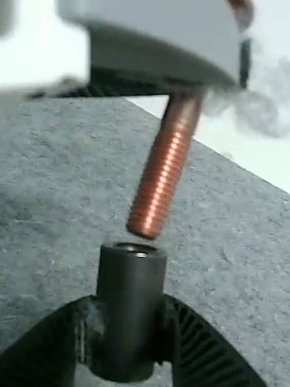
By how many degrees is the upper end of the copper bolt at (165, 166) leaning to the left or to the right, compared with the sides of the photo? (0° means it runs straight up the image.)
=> right by 19°
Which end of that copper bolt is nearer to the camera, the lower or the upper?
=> lower
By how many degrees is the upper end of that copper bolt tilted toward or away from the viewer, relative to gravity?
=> away by 40°
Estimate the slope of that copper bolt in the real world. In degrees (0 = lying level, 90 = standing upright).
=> 50°
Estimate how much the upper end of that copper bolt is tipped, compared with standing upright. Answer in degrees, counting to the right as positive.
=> -3
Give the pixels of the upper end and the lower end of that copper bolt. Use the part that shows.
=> (190, 91) and (141, 237)
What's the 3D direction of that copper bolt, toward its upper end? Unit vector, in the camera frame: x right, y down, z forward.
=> x=0.32, y=-0.94, z=0.14
